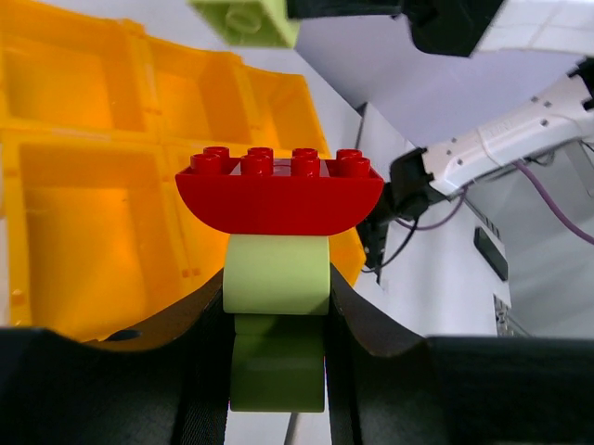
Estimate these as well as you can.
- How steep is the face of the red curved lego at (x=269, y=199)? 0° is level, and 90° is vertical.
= 64°
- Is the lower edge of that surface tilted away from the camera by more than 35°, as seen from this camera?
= No
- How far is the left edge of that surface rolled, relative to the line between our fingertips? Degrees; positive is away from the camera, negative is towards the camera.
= 1
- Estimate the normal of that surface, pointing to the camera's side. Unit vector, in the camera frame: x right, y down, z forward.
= x=-0.02, y=0.43, z=-0.90
